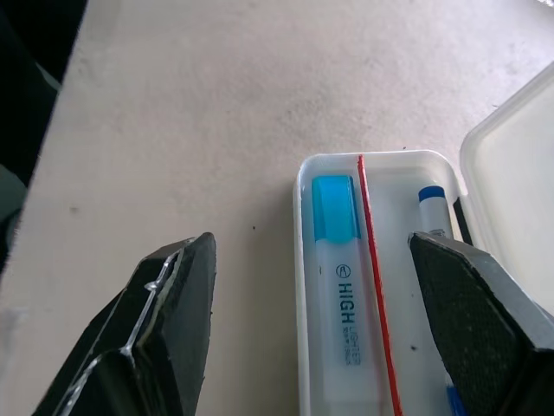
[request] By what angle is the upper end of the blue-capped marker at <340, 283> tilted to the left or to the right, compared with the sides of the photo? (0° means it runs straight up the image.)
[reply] 5° left.
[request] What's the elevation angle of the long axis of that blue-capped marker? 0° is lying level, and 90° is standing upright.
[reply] 8°.
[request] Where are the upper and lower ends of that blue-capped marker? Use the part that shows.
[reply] <331, 175> and <350, 407>
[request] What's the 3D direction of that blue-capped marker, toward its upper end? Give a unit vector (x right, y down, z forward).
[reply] [-0.03, -0.95, 0.31]
